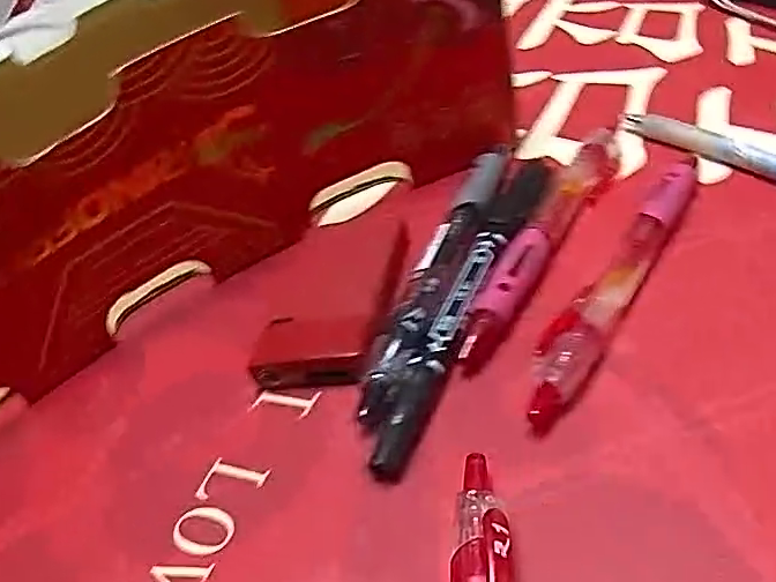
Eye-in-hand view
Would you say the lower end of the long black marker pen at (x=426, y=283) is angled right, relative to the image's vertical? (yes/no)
No

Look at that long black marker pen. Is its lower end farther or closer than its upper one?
Closer

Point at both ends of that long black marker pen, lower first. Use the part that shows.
(x=355, y=422) and (x=503, y=148)

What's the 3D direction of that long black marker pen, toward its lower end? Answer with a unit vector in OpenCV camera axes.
x=-0.35, y=0.64, z=-0.69

